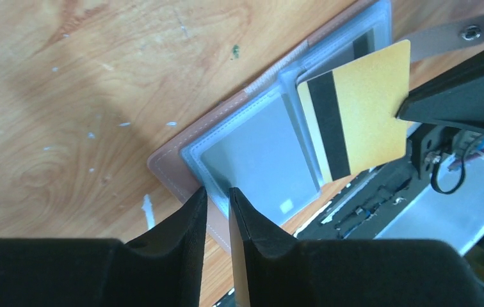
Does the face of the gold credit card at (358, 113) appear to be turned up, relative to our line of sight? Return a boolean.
false

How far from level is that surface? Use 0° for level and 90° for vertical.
27°

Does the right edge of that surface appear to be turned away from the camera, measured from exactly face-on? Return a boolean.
true

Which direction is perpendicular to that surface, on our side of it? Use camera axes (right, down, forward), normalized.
(0.10, 0.62, -0.78)

